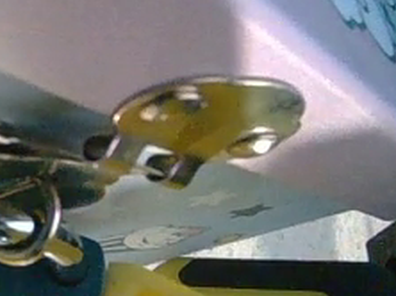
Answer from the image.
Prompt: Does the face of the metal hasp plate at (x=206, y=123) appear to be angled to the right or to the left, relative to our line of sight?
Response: right

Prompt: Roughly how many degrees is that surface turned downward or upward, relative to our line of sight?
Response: 64° down

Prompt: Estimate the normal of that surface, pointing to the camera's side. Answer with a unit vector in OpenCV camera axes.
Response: [0.25, 0.88, -0.40]

